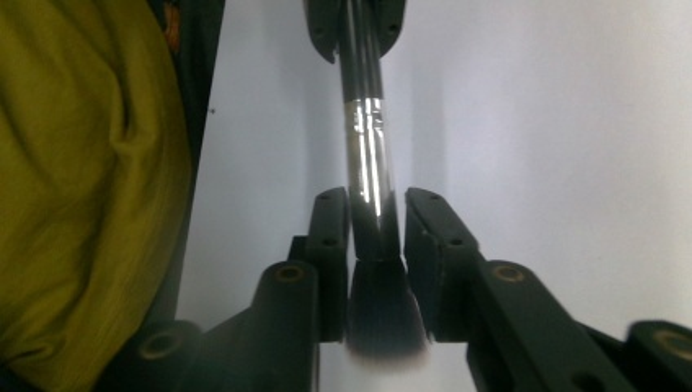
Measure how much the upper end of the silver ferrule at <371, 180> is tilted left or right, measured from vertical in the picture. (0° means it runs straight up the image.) 7 degrees left
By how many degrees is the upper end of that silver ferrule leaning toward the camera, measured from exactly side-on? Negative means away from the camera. -4
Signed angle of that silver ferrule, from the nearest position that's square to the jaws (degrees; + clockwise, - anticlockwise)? -8
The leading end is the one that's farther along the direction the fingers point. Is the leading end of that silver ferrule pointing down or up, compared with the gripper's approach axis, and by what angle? 70 degrees up
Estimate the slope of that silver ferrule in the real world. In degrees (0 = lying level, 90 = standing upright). 5 degrees
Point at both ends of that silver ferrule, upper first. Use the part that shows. <360, 99> and <381, 260>
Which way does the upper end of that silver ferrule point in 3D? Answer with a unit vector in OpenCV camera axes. (-0.13, -0.99, 0.03)
